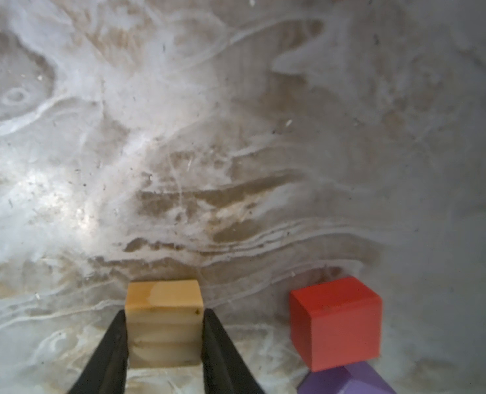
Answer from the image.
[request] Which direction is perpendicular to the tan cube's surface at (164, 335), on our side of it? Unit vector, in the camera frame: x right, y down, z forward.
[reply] [0.35, 0.22, -0.91]
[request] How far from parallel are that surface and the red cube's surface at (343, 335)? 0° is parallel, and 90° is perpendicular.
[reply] 3°
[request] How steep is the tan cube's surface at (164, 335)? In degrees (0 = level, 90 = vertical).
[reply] 3°
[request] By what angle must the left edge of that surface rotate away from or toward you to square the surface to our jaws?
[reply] turn it away from me by 1°
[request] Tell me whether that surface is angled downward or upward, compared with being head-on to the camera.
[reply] downward
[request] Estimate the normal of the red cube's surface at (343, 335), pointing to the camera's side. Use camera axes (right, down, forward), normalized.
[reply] [0.35, 0.26, -0.90]
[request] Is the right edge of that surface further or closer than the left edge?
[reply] further
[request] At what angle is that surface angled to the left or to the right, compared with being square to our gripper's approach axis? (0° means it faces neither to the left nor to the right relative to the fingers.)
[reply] to the right by 1°
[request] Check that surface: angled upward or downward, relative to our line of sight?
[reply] downward
